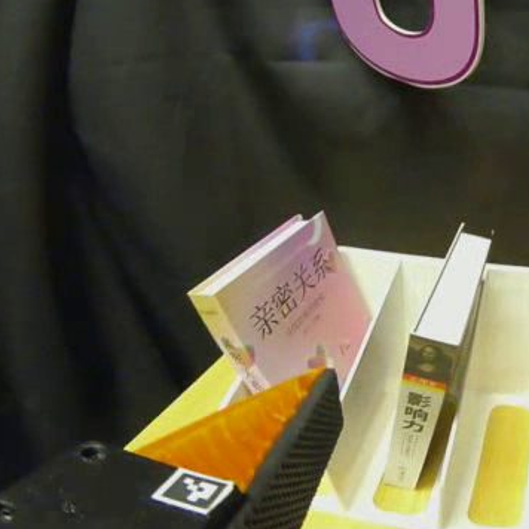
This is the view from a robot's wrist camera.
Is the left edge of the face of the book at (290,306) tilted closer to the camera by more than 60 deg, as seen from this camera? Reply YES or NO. NO
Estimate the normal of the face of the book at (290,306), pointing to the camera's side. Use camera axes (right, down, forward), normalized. [0.73, 0.01, -0.68]
